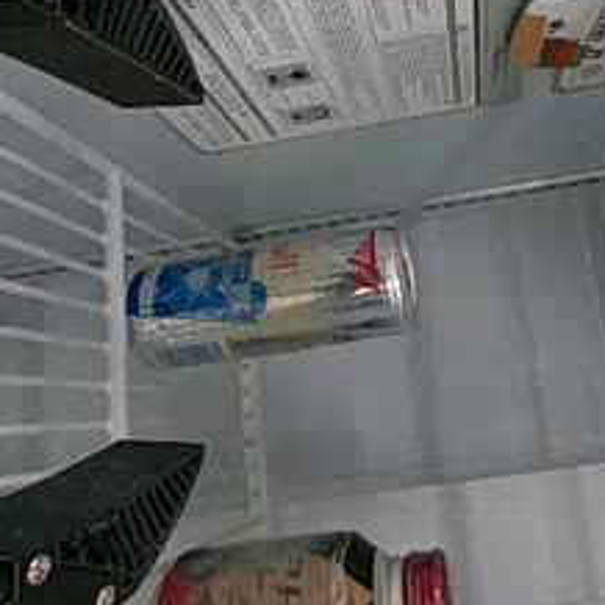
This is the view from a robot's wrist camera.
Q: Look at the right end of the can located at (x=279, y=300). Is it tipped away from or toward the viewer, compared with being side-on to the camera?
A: Toward.
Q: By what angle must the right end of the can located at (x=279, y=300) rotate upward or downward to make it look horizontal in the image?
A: Turn it down by 9 degrees.
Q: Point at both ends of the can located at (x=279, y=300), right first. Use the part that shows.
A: (x=414, y=278) and (x=130, y=324)
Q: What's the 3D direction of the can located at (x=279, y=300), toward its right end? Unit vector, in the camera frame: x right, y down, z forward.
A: (0.96, -0.15, -0.24)
